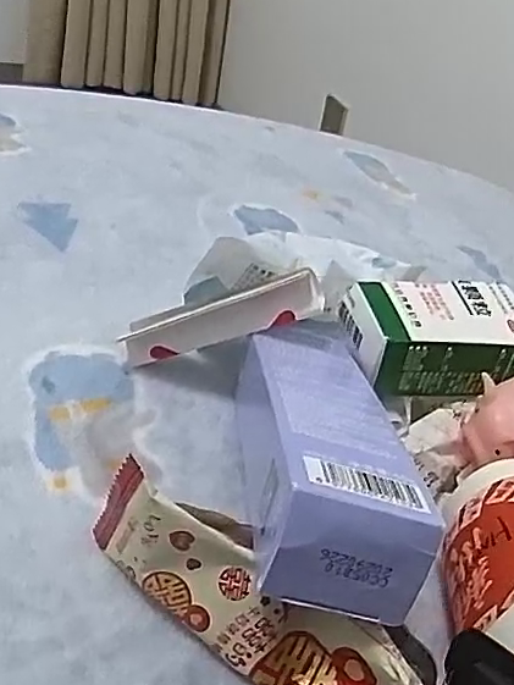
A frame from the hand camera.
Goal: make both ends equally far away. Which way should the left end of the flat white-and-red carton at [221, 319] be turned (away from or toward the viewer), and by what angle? turn it toward the viewer by 15°
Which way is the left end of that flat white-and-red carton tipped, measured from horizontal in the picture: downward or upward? downward
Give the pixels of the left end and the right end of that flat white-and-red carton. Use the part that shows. [123, 351] and [319, 288]
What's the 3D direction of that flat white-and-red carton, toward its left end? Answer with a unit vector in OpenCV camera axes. (-0.93, 0.28, 0.22)
